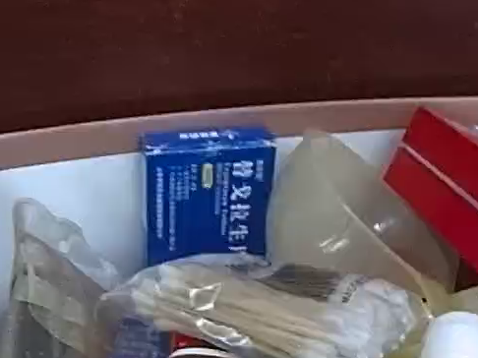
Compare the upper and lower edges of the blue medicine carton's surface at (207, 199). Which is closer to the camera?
upper
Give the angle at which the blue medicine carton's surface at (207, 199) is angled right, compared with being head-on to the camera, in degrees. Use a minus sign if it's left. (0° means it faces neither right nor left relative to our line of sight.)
12
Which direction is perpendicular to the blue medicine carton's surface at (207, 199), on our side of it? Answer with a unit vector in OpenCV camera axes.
(0.22, 0.45, -0.86)
